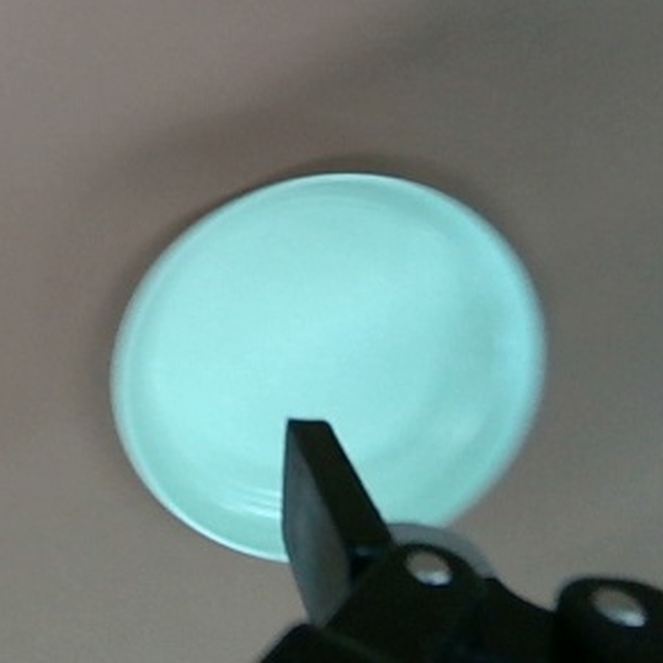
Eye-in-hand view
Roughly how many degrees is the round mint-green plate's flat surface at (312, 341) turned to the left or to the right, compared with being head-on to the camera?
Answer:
right by 16 degrees
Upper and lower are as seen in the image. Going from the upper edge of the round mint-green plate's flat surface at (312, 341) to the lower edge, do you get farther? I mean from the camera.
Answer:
yes
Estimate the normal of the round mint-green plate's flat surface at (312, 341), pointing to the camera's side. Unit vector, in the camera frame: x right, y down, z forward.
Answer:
(0.27, 0.45, -0.85)
